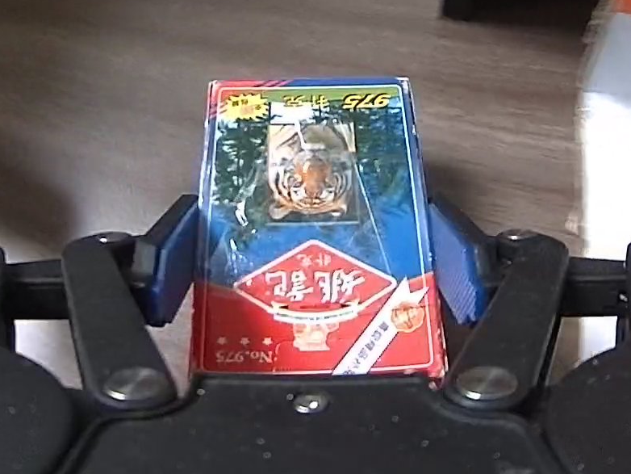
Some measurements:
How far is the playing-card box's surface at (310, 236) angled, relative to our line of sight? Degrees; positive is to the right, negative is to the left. -1
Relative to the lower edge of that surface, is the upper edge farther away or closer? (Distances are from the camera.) farther away
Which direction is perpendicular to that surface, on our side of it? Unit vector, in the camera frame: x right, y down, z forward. (0.00, -0.42, -0.91)
